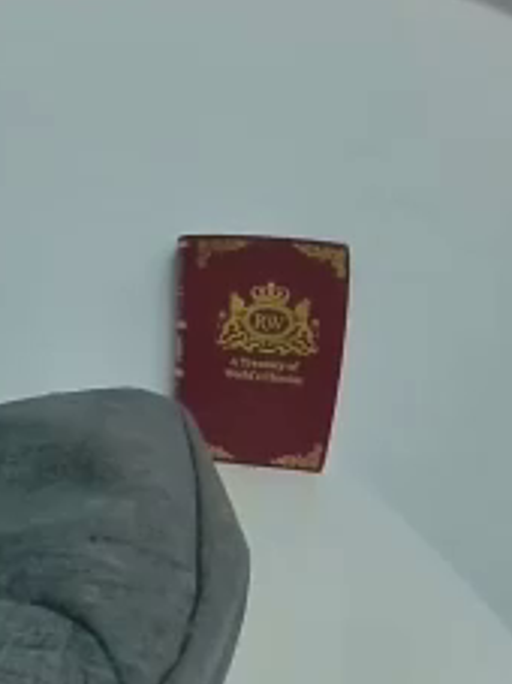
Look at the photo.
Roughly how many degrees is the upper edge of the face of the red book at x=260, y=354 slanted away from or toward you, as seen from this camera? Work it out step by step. Normal (right, down, forward): (0.14, 0.07, -0.99)
Result: 5° toward me
